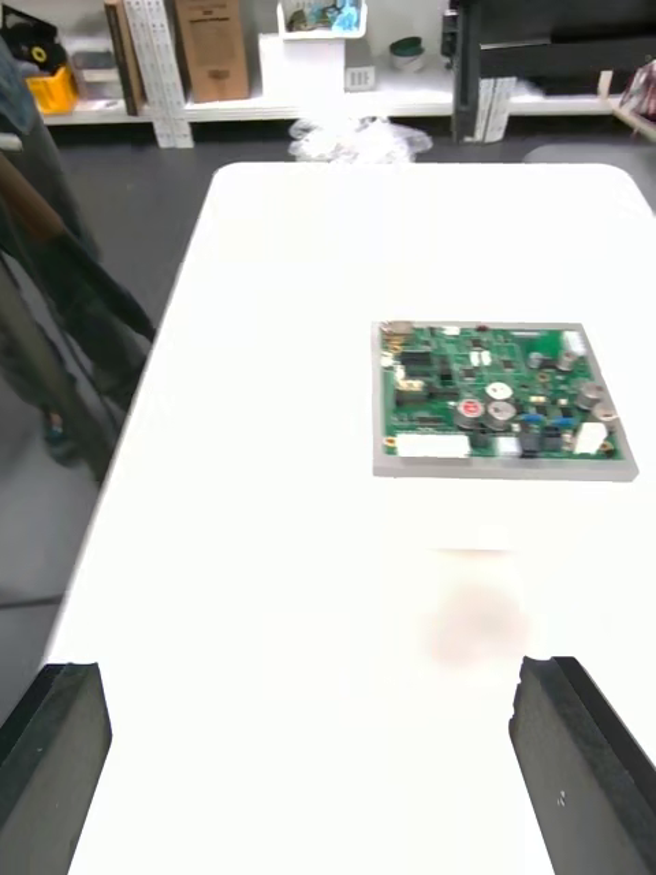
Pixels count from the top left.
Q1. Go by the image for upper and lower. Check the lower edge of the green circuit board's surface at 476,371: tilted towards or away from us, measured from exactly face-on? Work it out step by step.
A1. Normal (right, down, forward): [-0.01, -0.61, -0.79]
Result: Towards us

